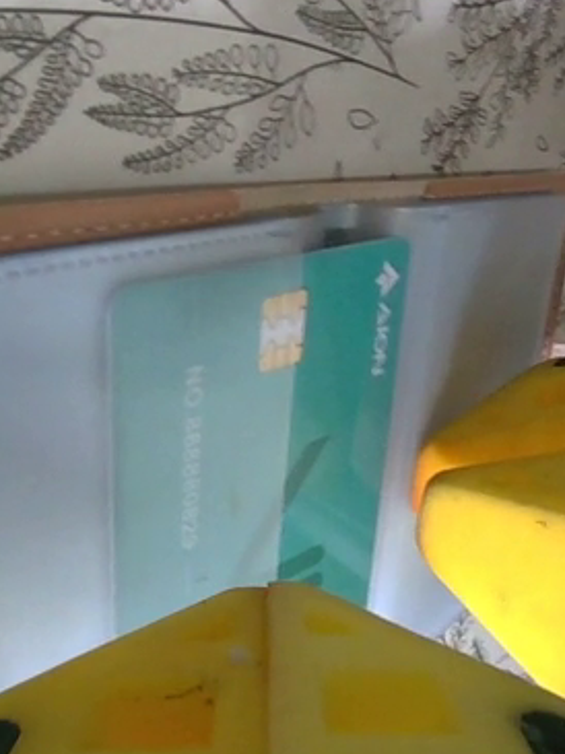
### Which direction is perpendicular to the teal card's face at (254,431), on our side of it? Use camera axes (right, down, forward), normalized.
x=0.66, y=0.33, z=-0.68

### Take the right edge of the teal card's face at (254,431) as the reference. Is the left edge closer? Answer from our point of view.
Yes.

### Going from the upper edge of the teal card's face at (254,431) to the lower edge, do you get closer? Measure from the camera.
No.

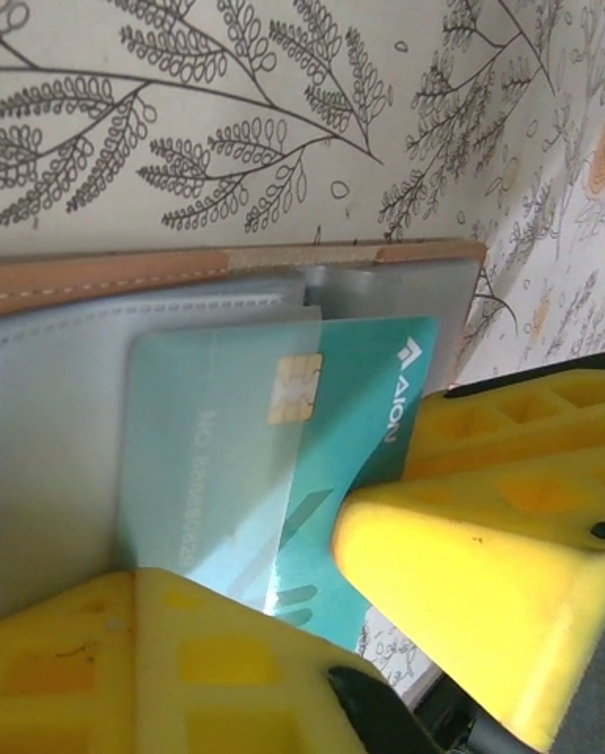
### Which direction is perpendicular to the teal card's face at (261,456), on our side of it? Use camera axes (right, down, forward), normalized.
x=0.62, y=0.37, z=-0.69

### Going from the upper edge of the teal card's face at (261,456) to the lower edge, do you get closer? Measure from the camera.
No.

